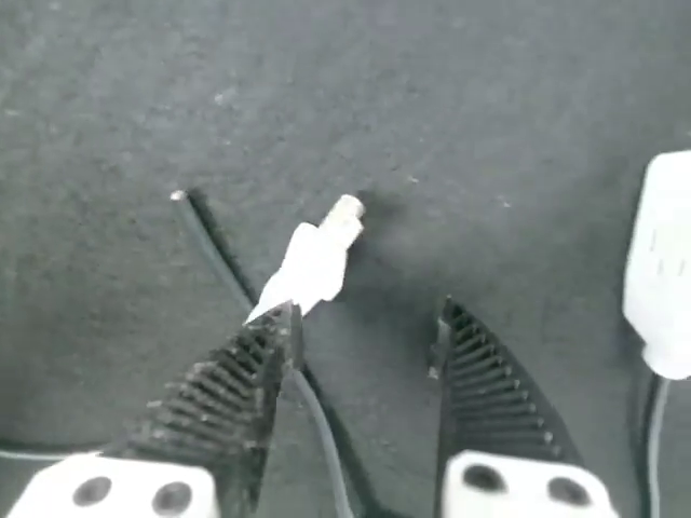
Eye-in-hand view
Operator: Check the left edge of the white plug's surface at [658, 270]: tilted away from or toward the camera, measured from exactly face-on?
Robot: Away
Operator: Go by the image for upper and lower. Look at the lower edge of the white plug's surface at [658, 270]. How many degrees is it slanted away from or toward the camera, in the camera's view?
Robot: Away by 7 deg
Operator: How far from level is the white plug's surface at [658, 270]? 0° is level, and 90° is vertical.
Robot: 87 deg
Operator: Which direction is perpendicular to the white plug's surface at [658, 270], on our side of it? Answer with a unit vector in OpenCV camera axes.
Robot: x=-1.00, y=0.06, z=-0.02
